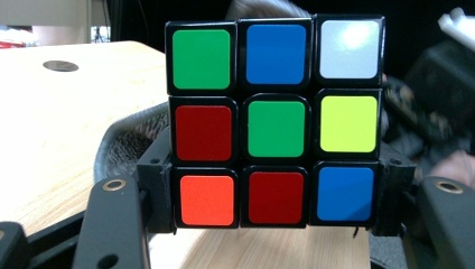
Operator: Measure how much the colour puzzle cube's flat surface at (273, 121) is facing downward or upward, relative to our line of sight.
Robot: Downward by 7 deg
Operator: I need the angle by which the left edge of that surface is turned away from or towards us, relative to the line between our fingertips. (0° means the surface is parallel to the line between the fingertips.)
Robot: Away from us by 4 deg
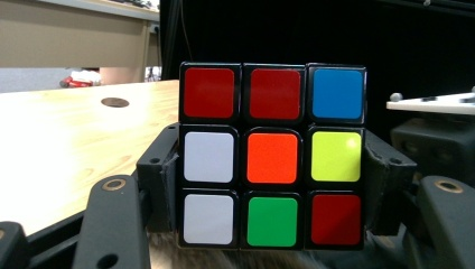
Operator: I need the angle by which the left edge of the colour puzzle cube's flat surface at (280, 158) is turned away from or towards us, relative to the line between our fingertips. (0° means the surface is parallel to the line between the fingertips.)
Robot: Away from us by 3 deg
